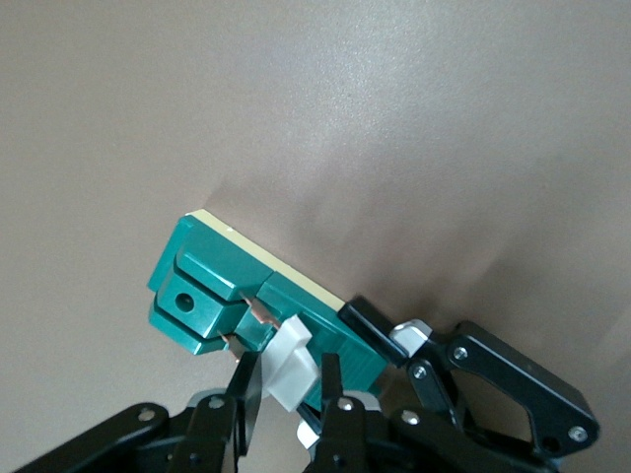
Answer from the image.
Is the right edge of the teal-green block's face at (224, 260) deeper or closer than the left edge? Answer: deeper
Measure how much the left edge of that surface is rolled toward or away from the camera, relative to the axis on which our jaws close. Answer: toward by 30 deg
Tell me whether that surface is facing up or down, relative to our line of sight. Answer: up
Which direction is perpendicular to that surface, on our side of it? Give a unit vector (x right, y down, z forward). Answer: (0.49, -0.77, -0.41)
